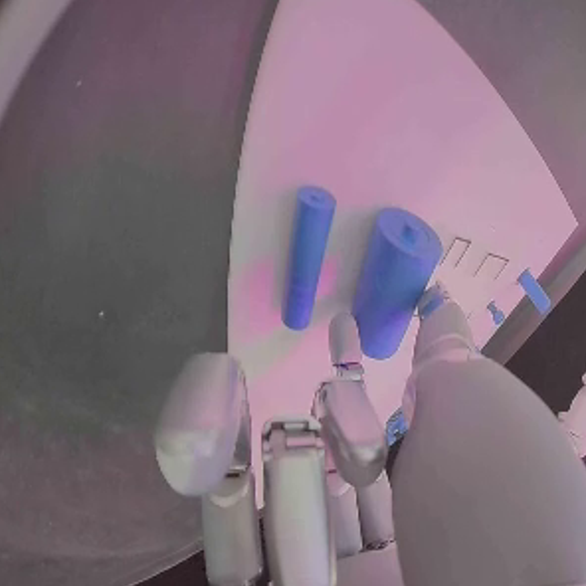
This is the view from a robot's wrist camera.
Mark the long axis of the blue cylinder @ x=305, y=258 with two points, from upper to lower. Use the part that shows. x=319, y=187 and x=295, y=329
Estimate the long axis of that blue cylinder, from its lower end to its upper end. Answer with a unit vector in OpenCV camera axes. (0.11, -0.76, -0.63)
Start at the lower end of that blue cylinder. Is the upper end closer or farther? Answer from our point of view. closer
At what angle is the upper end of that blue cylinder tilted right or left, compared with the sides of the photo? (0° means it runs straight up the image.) right by 10°
